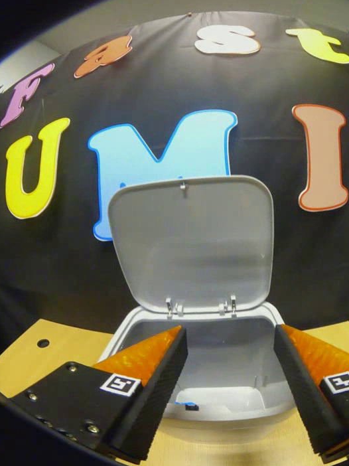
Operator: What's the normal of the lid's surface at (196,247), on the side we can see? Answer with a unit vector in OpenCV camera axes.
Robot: x=-0.20, y=0.29, z=-0.94
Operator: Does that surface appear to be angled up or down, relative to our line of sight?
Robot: Down
